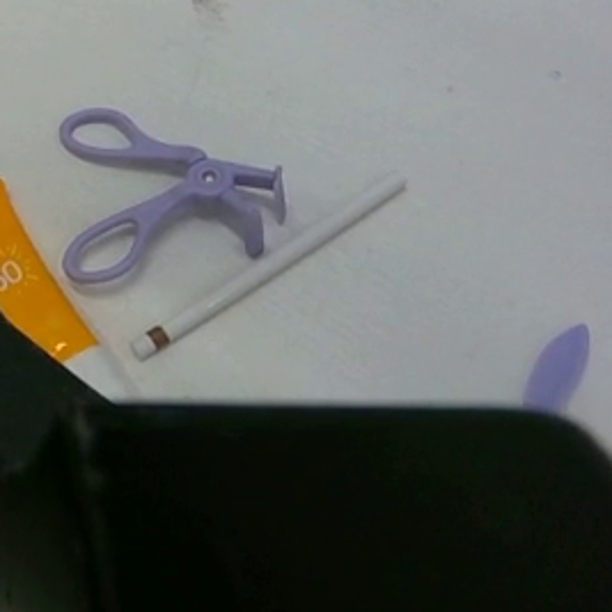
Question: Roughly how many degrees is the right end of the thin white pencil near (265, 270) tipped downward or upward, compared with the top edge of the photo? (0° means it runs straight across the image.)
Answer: up by 34 degrees

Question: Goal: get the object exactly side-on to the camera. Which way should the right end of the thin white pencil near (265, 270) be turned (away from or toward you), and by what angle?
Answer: turn it toward me by 18 degrees

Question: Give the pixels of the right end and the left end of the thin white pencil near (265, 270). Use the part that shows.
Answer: (403, 178) and (136, 355)

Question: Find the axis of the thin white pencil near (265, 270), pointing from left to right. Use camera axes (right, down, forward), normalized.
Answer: [0.76, -0.56, 0.31]

